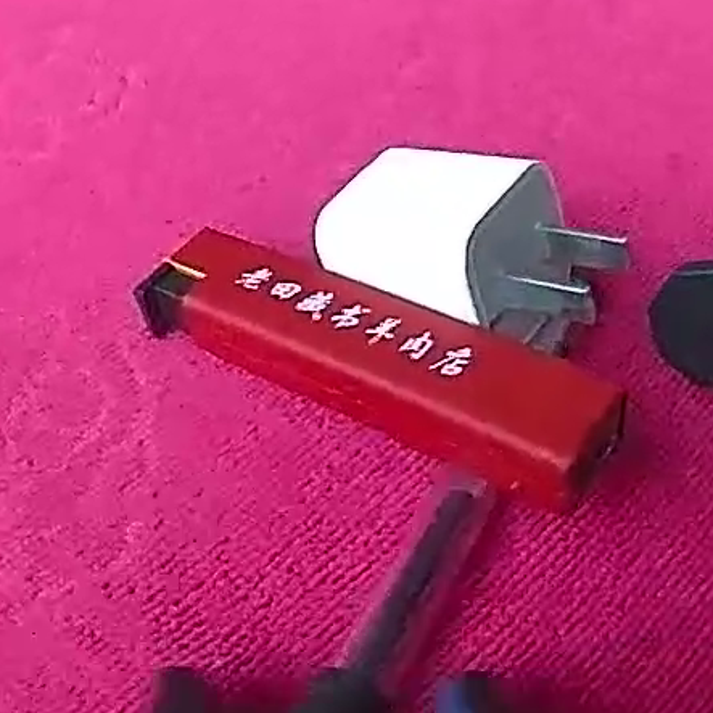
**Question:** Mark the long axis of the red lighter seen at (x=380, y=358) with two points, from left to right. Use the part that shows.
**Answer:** (x=153, y=255) and (x=606, y=465)

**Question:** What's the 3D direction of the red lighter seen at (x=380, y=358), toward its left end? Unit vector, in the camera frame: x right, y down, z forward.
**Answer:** x=-0.79, y=-0.37, z=0.50

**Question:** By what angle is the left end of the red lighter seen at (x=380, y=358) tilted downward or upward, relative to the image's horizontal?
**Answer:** Up by 25 deg.

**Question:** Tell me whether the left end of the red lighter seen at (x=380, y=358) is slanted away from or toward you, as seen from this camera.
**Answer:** Away.

